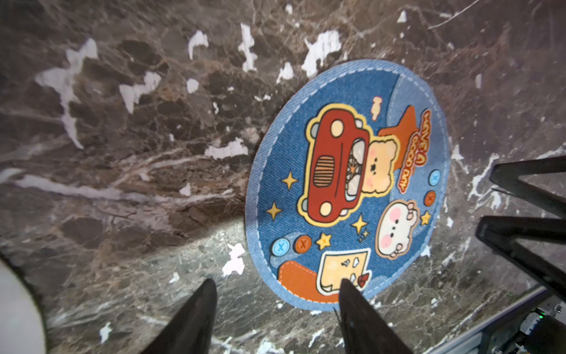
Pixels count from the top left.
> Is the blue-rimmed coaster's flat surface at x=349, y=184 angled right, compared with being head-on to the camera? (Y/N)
Y
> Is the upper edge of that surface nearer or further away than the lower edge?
Nearer.
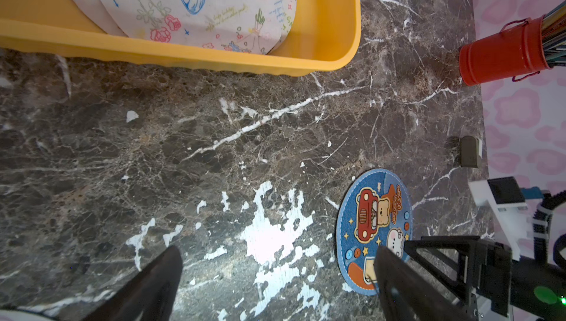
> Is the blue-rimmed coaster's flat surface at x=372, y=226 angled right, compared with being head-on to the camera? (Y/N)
Y
